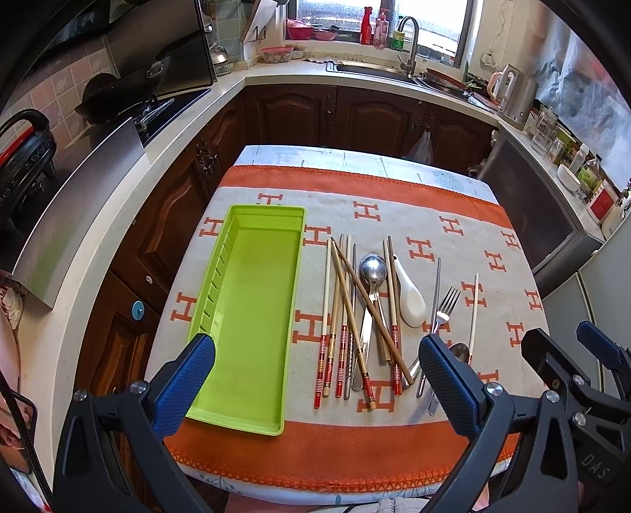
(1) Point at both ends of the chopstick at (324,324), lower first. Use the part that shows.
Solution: (317,408) and (329,240)
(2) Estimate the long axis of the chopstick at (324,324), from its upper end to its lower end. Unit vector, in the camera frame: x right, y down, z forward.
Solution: (-0.08, 0.81, -0.59)
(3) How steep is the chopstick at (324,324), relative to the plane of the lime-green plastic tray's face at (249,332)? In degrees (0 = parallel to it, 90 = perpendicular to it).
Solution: 0°.
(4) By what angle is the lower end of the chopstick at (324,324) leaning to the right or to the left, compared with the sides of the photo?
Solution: 4° left.
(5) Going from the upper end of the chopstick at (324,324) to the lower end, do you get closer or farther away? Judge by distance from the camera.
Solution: Closer.
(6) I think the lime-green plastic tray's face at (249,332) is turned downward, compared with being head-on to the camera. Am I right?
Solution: No.
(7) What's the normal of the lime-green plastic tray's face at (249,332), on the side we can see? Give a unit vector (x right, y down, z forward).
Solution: (0.06, -0.58, -0.82)
